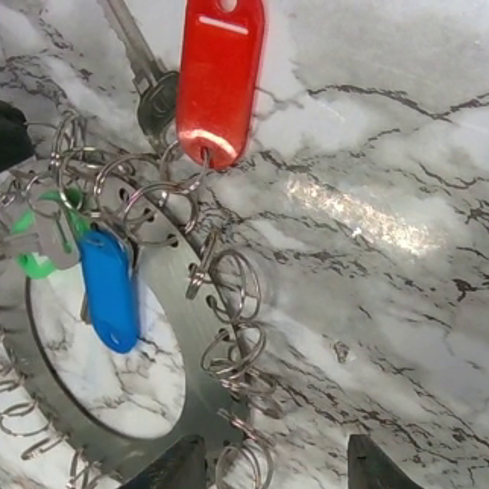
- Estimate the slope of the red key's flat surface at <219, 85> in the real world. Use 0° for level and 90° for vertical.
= 8°.
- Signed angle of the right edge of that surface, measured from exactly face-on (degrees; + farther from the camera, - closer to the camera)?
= -29
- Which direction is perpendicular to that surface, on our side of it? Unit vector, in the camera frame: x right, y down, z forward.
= (-0.46, 0.27, -0.85)
